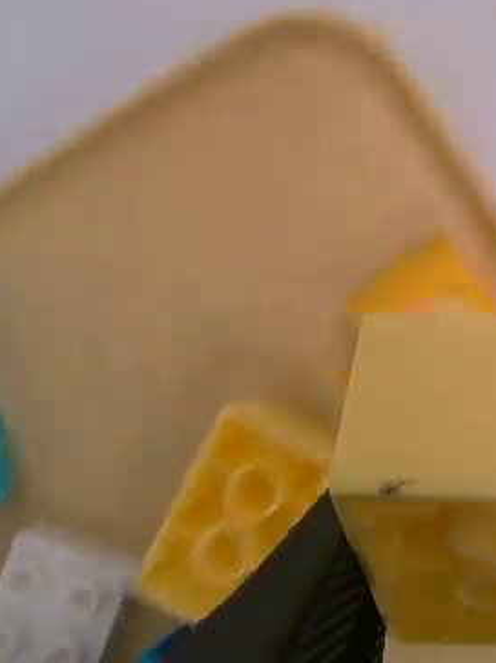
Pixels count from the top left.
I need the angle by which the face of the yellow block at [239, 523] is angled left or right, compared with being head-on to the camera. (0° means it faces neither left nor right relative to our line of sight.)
20° left.
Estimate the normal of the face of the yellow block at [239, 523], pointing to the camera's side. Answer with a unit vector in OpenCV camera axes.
x=-0.34, y=-0.04, z=-0.94
